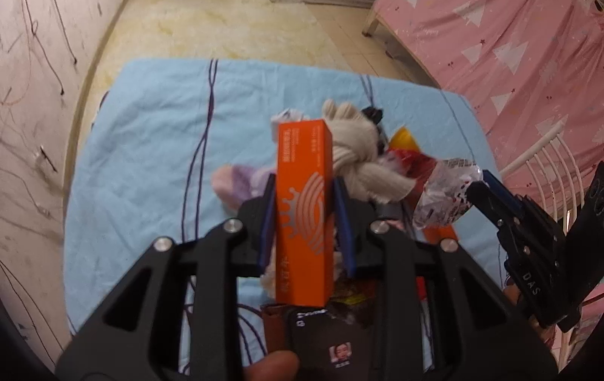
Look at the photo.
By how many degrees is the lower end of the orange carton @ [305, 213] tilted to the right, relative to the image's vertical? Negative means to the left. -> -1
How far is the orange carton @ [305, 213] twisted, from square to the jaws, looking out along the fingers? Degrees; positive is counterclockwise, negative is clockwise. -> -1
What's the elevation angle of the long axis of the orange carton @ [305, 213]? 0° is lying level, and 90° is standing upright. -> 16 deg.
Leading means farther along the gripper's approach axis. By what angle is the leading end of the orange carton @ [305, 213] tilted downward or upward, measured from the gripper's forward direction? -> 56 deg up.
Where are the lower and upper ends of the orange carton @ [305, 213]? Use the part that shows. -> [304, 306] and [307, 119]
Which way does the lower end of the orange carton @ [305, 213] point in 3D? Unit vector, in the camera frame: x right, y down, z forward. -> [-0.02, 1.00, -0.07]
